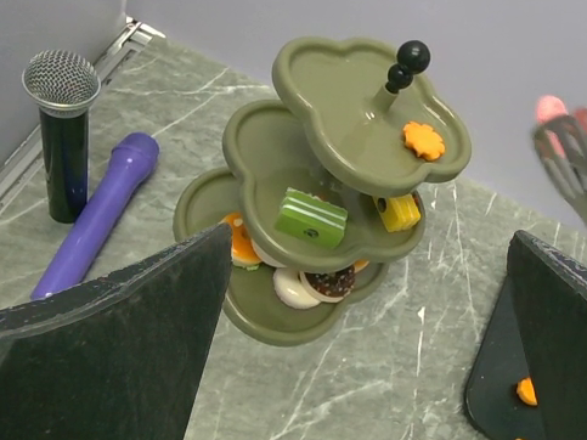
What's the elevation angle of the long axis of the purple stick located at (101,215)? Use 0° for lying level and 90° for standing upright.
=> 4°
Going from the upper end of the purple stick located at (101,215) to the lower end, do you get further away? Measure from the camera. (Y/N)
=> N
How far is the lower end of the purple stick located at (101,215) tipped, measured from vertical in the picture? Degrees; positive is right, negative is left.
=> -31
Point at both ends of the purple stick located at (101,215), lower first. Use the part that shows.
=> (47,304) and (149,136)
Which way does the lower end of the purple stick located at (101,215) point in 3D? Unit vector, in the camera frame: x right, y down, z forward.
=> x=-0.26, y=0.83, z=-0.49
